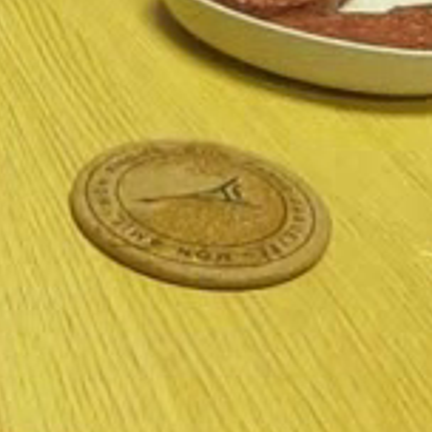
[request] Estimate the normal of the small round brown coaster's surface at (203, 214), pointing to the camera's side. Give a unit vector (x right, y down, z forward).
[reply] [0.19, -0.81, -0.56]
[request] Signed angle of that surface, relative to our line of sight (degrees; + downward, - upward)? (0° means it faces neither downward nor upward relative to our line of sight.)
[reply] -55
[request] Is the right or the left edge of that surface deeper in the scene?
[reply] The right edge
